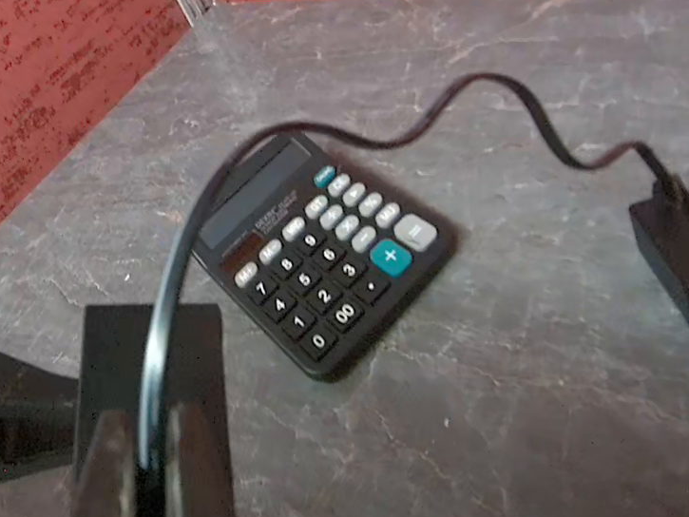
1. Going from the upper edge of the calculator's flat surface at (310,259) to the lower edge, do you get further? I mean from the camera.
no
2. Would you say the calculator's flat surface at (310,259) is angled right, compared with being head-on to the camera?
no
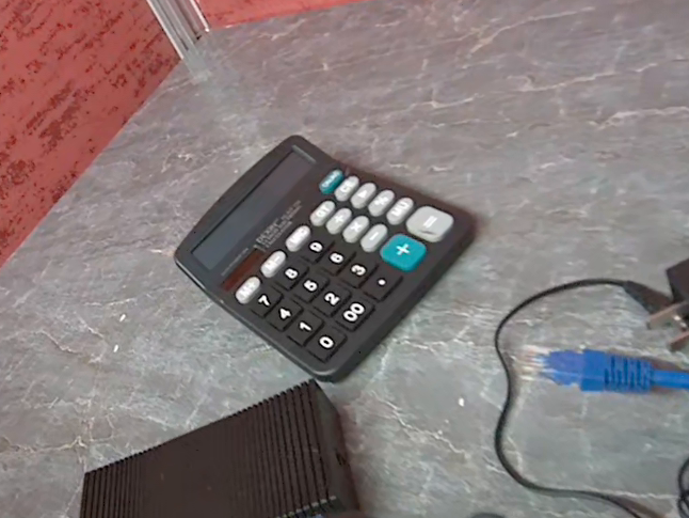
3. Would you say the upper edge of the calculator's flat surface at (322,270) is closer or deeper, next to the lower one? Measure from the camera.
deeper
